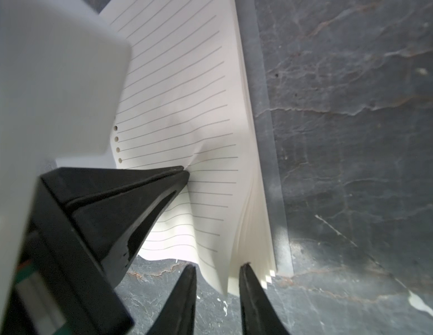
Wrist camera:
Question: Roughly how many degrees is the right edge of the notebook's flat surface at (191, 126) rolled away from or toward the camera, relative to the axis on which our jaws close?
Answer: 30° toward the camera.

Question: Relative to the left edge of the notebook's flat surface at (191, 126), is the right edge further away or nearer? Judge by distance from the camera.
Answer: Nearer.

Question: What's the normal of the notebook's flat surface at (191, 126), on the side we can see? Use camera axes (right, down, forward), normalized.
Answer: [-0.51, 0.16, -0.84]

